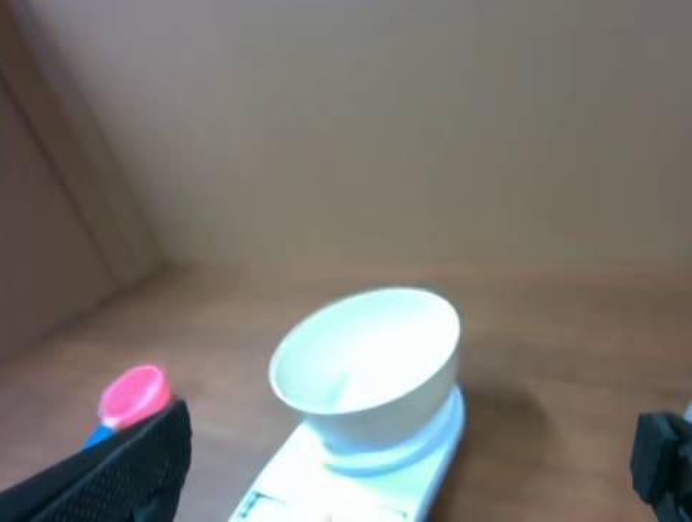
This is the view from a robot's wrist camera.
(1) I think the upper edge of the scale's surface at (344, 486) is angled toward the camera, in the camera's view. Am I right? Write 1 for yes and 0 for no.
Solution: 0
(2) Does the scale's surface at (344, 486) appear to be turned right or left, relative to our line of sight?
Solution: Left
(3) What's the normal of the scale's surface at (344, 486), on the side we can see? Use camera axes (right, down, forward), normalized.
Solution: x=-0.32, y=-0.84, z=-0.44
